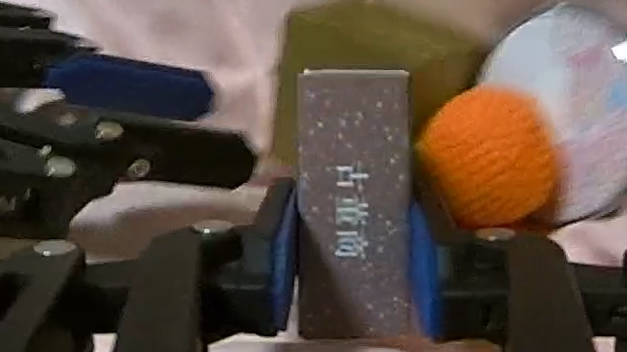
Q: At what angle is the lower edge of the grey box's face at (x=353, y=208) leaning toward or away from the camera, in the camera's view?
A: Away by 2°
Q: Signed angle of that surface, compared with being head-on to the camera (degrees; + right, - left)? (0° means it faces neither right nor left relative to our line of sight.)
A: -4
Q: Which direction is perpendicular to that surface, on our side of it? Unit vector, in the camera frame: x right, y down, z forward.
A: [-0.12, 0.00, -0.99]
